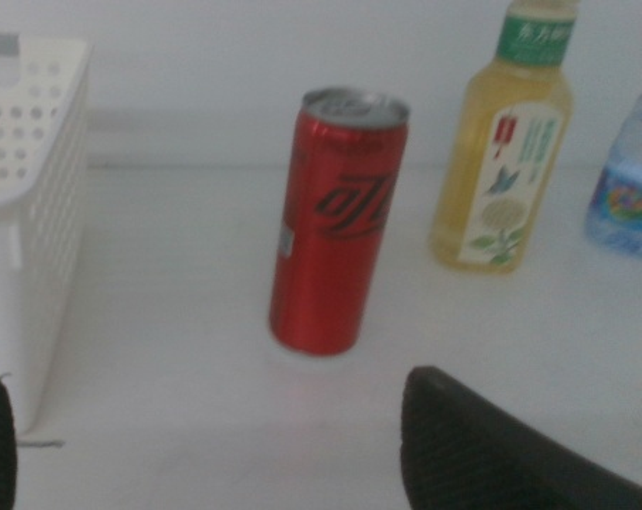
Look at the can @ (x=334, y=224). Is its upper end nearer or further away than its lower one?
nearer
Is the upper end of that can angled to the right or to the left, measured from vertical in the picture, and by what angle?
right by 11°
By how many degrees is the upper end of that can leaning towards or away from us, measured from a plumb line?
towards by 2°
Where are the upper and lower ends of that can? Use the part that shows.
(x=361, y=90) and (x=308, y=354)
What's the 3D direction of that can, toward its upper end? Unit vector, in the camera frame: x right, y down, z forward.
(0.16, -0.84, -0.52)
